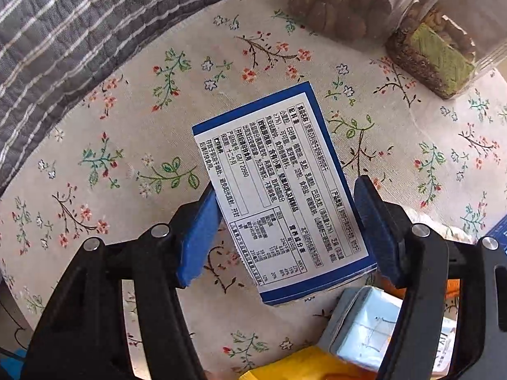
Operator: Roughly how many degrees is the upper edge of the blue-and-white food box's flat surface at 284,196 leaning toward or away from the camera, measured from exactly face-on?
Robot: 5 degrees toward the camera.
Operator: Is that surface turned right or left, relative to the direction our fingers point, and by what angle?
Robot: 2 degrees left.
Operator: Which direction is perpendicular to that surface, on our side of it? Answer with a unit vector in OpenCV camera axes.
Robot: x=-0.16, y=0.06, z=-0.99
